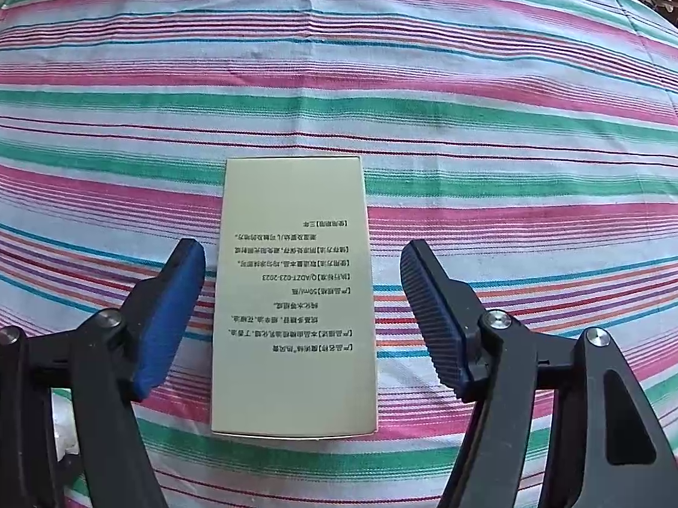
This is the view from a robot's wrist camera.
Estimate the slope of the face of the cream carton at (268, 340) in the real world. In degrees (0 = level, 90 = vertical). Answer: 3 degrees
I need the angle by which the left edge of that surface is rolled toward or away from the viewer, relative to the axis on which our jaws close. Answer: 1 degree away from the viewer
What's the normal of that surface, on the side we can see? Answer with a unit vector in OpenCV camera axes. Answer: [0.07, -0.29, -0.96]
